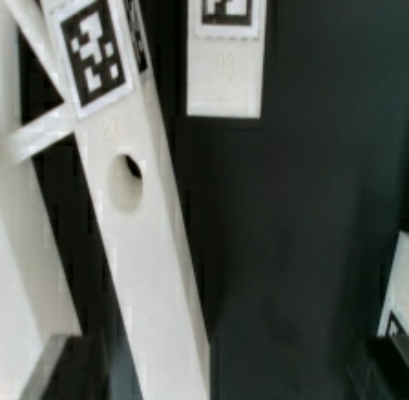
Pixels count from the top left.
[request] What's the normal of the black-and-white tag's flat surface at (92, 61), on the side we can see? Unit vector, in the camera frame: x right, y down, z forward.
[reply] (-0.01, 0.34, -0.94)
